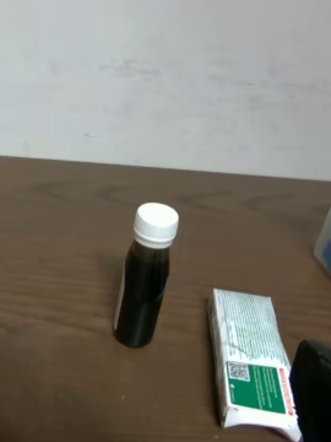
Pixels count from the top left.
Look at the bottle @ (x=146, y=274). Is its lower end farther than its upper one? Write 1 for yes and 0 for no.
1
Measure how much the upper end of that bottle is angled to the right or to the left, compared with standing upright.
0 degrees.
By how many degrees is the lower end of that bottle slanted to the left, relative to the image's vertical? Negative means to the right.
12
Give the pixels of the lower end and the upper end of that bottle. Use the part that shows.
(x=130, y=347) and (x=160, y=203)
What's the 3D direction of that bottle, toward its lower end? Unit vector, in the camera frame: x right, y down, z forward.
x=-0.19, y=0.90, z=0.39
